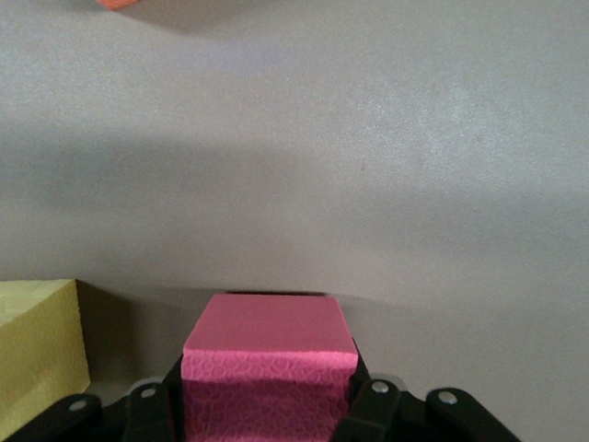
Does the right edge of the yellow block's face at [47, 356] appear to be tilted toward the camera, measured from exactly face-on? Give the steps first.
Normal (right, down, forward): (1.00, -0.06, 0.07)
Result: no
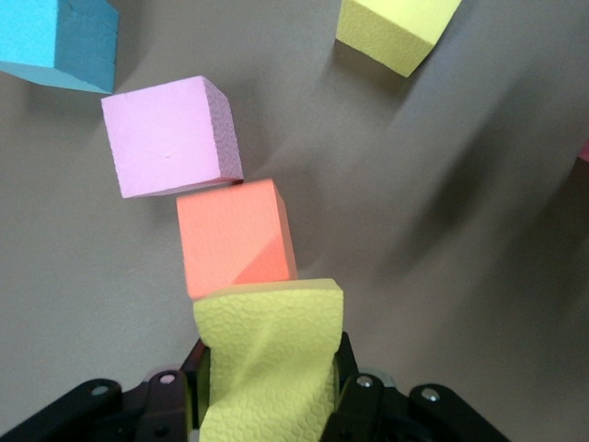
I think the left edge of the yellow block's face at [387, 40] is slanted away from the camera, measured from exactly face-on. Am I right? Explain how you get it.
Normal (right, down, forward): (-0.48, 0.87, 0.10)
Result: yes
